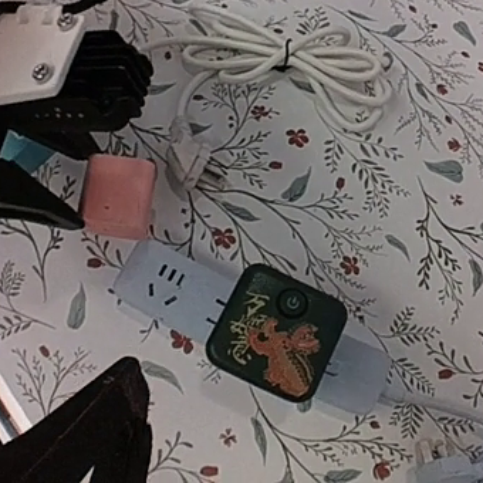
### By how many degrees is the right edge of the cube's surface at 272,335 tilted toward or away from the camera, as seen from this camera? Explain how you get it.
Normal (right, down, forward): (0.01, -0.28, -0.96)
Result: 4° away.

